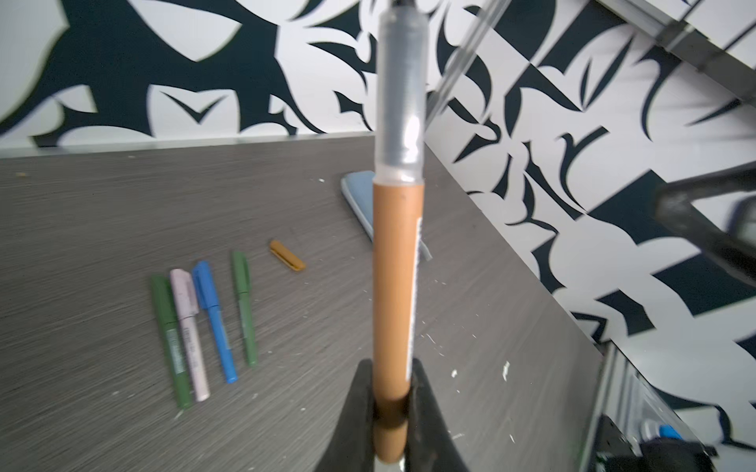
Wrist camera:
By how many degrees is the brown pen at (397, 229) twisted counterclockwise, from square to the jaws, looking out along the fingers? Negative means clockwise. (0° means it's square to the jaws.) -2
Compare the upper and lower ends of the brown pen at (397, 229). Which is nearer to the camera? The upper end.
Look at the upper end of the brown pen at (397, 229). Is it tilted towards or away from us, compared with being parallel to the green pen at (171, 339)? Towards us.
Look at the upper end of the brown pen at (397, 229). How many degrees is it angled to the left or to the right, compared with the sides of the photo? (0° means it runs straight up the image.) 3° to the right.
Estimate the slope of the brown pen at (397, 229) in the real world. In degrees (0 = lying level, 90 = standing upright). 51°.
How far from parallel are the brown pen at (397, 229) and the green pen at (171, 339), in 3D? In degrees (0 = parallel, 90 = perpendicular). 50°.
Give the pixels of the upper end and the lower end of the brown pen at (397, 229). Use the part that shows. (408, 0) and (387, 463)
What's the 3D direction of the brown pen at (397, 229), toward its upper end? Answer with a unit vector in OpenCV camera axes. (0.03, -0.95, -0.32)
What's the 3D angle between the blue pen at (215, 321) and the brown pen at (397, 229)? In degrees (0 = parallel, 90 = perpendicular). 50°.
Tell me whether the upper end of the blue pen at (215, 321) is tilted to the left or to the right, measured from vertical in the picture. To the left.
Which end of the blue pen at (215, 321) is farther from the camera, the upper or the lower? The upper end.
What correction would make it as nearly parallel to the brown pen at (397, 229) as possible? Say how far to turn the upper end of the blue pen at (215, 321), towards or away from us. Turn it 49° towards us.
